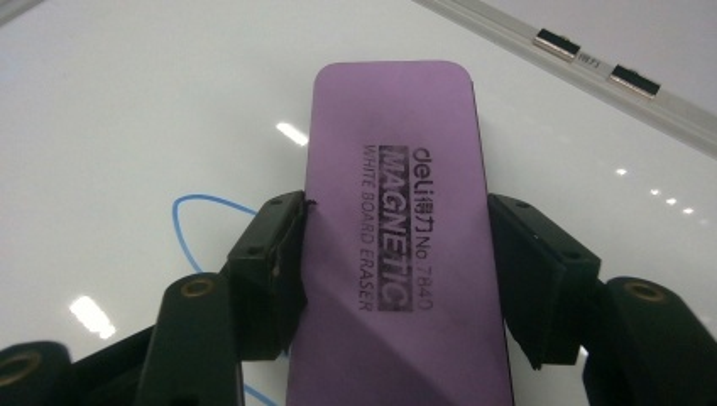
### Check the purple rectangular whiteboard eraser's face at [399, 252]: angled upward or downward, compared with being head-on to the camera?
Up

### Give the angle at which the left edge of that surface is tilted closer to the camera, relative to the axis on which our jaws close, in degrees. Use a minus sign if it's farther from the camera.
-4

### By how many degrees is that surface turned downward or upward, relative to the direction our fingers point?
38 degrees up

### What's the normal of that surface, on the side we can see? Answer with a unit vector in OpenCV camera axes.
[-0.06, -0.34, -0.94]

